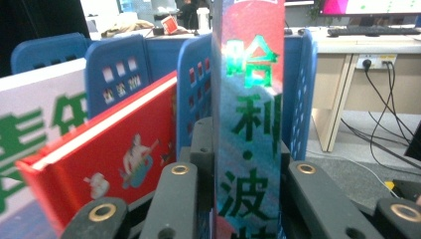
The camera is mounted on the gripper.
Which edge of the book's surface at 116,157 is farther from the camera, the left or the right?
right
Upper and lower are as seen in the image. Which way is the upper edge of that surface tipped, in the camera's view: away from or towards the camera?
towards
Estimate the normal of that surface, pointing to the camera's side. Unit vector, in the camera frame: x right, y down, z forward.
(0.93, 0.16, -0.33)
